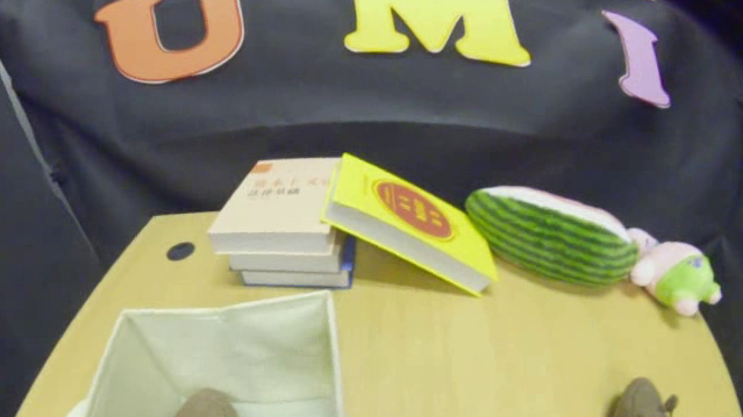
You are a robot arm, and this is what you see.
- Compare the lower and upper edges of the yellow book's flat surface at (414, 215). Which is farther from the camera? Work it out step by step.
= Normal (right, down, forward): (0.50, -0.74, -0.46)
Result: the upper edge
